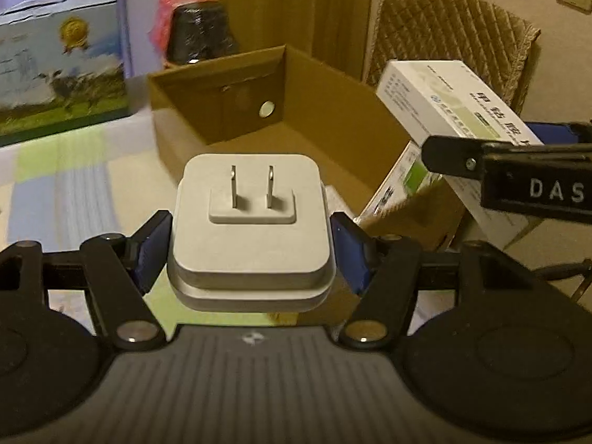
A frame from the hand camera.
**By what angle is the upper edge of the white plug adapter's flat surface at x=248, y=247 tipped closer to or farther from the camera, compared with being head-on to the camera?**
29 deg farther from the camera

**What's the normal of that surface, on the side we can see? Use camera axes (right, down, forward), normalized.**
(0.09, -0.55, -0.83)

